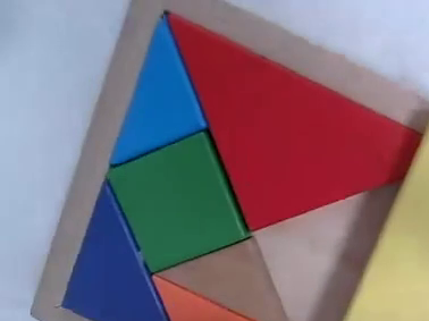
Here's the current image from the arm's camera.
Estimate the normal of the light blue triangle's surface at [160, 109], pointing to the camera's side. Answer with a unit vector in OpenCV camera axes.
[-0.39, 0.10, -0.92]
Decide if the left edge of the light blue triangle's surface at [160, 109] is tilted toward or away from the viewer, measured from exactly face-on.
away
